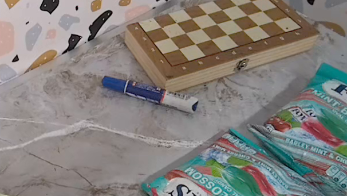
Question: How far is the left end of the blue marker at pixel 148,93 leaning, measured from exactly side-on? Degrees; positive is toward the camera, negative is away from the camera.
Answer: -8

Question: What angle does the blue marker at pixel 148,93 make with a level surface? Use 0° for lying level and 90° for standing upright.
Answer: 2 deg

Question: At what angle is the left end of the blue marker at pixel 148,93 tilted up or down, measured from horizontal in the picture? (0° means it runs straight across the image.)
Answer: 16 deg up

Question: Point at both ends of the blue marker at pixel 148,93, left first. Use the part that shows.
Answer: 102,80 and 197,107

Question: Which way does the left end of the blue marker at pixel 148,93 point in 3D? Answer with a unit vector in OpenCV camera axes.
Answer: (-0.95, -0.29, 0.07)

